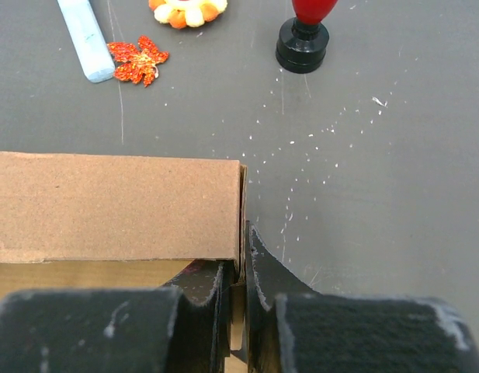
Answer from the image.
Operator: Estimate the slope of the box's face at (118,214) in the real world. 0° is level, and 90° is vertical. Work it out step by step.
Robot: Normal (right, down, forward): x=0.02, y=-0.67, z=-0.74
Up: x=0.00, y=-0.36, z=-0.93
Result: 21 degrees
